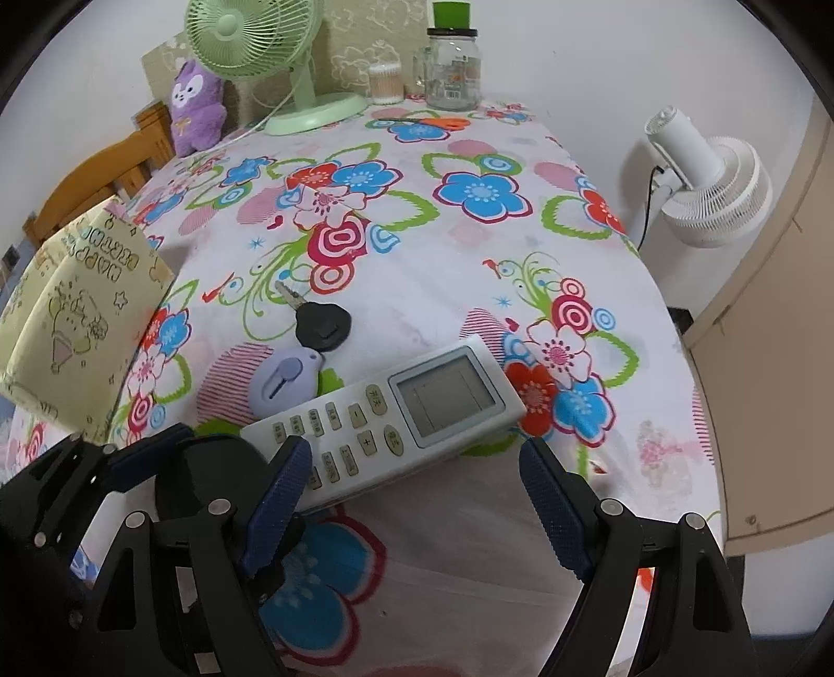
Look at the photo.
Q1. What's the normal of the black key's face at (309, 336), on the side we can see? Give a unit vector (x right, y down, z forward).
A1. [-0.08, -0.54, -0.84]

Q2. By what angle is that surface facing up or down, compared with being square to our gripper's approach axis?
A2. Up by 44 deg.

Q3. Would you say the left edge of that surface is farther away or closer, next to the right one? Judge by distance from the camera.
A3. Farther away.

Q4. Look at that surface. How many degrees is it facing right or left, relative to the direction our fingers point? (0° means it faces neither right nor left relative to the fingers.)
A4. Left by 7 deg.

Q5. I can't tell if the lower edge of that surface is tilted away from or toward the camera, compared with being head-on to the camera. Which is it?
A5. Toward the camera.

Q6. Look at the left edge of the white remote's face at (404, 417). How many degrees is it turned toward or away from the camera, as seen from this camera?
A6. Away from the camera by 4 deg.

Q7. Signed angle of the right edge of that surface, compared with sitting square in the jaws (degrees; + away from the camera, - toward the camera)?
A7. -2

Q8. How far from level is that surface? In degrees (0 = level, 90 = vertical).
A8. 1 deg.

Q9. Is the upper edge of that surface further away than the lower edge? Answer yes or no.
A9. Yes.

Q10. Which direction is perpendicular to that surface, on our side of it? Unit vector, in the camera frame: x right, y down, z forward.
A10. [-0.03, -0.56, -0.83]

